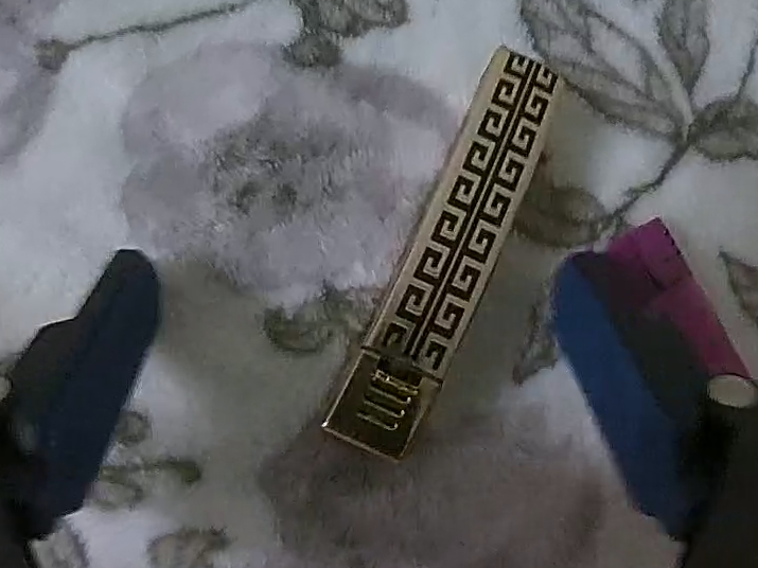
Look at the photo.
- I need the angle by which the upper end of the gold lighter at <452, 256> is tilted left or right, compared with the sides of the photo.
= 24 degrees right.
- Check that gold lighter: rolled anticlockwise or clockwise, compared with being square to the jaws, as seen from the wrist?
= Clockwise.
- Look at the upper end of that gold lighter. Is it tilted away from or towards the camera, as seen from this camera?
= Away from the camera.
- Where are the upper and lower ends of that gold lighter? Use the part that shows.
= <532, 58> and <361, 448>
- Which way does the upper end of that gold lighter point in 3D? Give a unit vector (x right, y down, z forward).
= [0.42, -0.89, 0.17]
